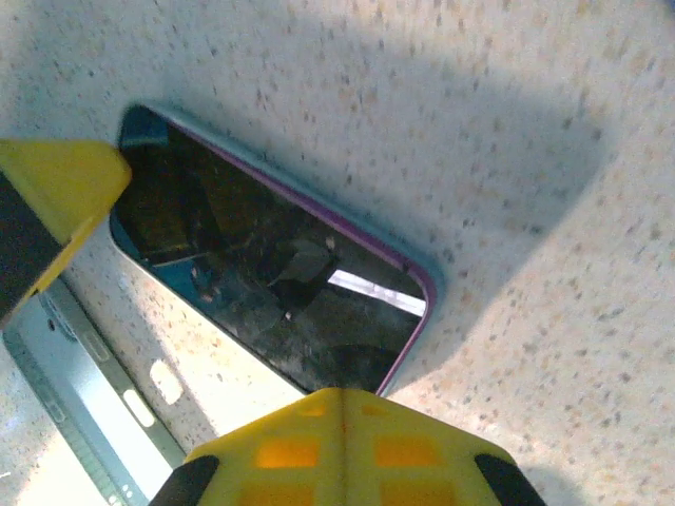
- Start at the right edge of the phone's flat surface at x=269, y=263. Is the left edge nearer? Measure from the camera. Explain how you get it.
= Normal (right, down, forward): [-0.45, 0.24, -0.86]
Result: nope
